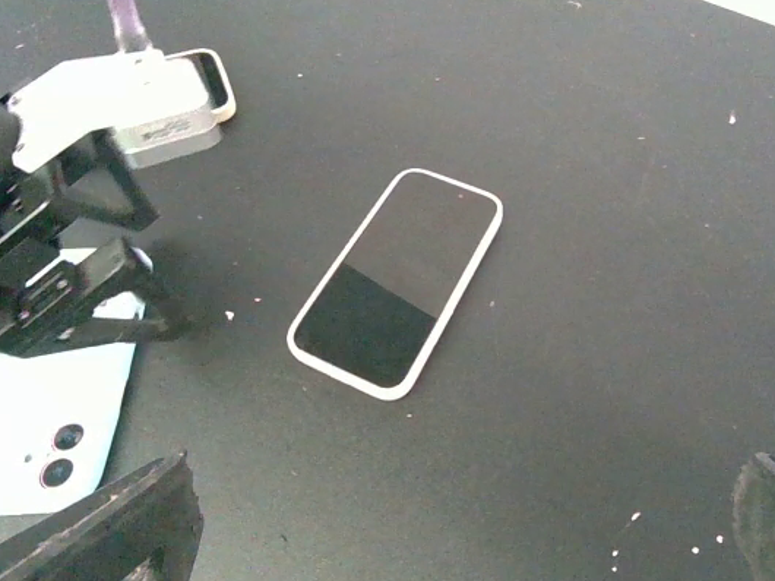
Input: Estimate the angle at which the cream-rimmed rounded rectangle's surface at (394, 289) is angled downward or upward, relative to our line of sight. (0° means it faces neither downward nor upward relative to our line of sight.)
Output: 32° up
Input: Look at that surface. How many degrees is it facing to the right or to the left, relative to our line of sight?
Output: 5° left
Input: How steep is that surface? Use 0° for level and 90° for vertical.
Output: 0°
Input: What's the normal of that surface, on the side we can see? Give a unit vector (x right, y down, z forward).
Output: [-0.08, -0.52, -0.85]
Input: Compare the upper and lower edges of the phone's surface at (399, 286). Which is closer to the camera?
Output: lower
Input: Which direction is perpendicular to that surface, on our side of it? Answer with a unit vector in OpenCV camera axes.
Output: [-0.08, -0.52, -0.85]
